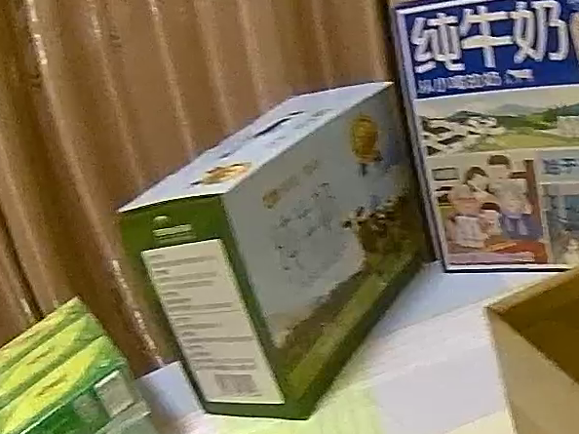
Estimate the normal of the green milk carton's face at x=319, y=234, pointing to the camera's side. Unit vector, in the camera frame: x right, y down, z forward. x=0.78, y=-0.07, z=-0.62
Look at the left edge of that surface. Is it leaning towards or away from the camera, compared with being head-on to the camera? towards the camera
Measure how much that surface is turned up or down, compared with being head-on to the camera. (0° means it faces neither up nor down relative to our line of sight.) 5 degrees up
